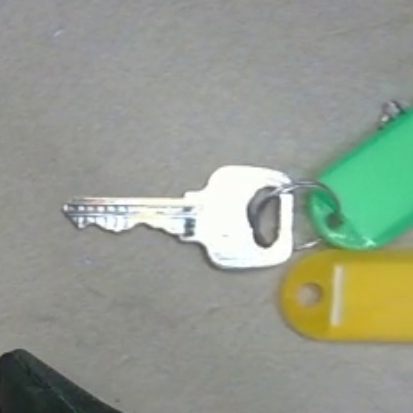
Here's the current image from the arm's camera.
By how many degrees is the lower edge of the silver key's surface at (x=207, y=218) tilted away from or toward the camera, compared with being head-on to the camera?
2 degrees toward
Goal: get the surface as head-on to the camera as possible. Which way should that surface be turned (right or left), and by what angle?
turn it 19 degrees left
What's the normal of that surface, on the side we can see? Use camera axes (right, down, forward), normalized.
[0.33, -0.04, -0.94]
